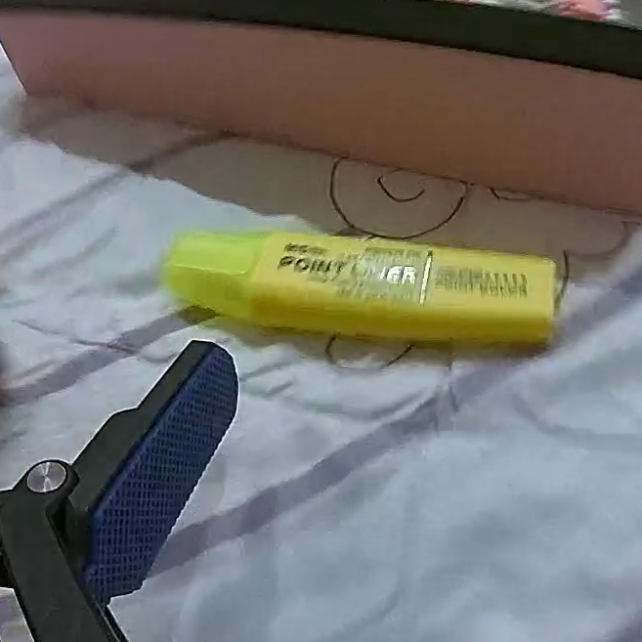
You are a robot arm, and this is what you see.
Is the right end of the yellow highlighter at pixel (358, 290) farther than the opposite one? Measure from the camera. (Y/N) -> N
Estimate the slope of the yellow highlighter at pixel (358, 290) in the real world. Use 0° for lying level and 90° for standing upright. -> 1 deg
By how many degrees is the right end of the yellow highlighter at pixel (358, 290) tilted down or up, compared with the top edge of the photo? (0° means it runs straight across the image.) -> 6 deg down
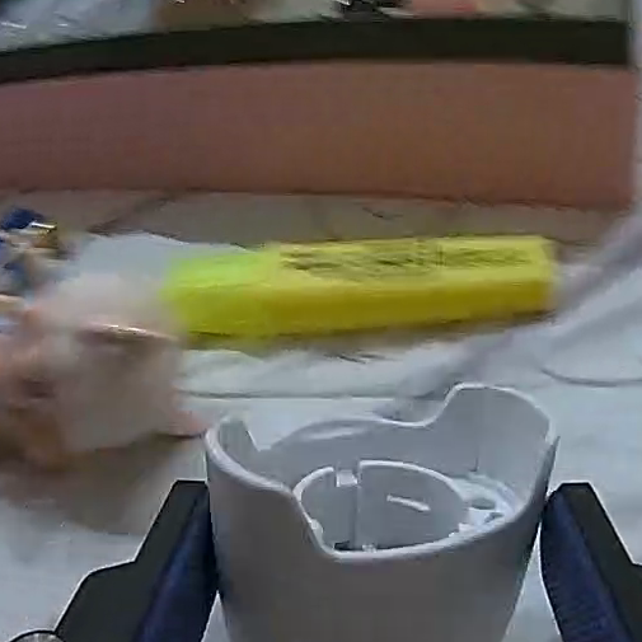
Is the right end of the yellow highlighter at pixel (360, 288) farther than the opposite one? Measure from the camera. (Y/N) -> N
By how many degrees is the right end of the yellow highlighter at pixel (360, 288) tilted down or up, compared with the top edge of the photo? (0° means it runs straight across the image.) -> 3 deg up
